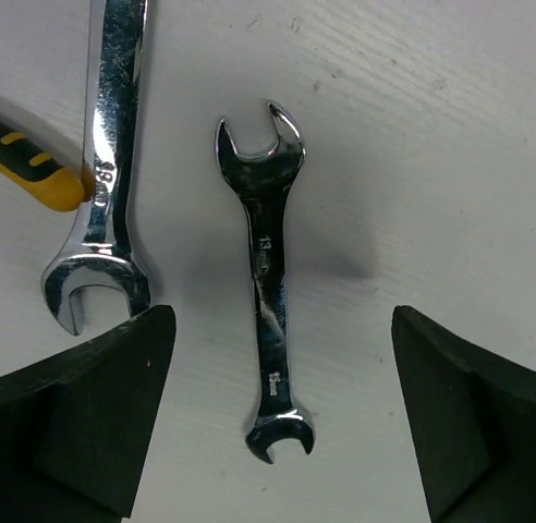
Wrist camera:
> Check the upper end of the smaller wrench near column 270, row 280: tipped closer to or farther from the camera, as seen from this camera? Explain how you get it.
Ends: upper column 260, row 101; lower column 280, row 461
Axis, lower to upper (right, down, forward): x=-0.05, y=-0.90, z=-0.43
Result: Closer to the camera.
